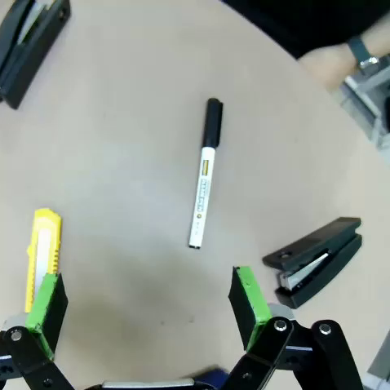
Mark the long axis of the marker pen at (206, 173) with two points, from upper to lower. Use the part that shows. (214, 98) and (194, 248)
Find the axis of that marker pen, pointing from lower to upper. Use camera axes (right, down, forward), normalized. [0.15, -0.98, 0.12]
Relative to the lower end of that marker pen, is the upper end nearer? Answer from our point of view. no
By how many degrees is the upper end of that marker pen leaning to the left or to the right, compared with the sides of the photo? 8° right
